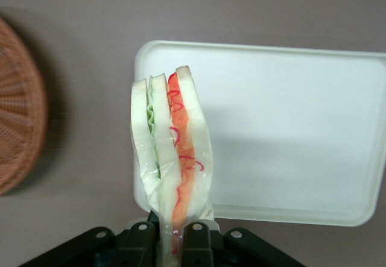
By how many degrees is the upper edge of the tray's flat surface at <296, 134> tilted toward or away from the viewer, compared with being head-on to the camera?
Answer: 11 degrees toward.
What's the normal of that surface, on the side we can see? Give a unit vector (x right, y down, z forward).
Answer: (-0.04, 0.18, -0.98)
